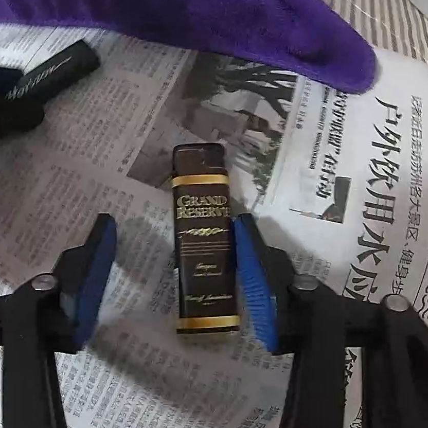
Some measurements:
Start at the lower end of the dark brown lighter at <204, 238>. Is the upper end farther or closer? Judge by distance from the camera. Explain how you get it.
Ends: upper <196, 143>; lower <211, 332>
Axis, lower to upper (right, down, forward): x=-0.10, y=-0.96, z=0.27
Result: Farther

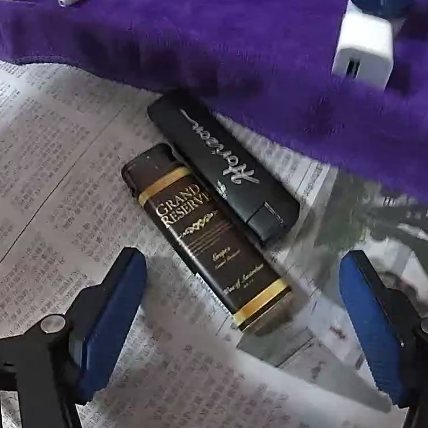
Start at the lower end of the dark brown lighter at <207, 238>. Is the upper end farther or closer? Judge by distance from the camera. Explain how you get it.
Ends: upper <140, 153>; lower <278, 321>
Axis, lower to upper (right, down, forward): x=-0.60, y=-0.71, z=0.35
Result: Farther

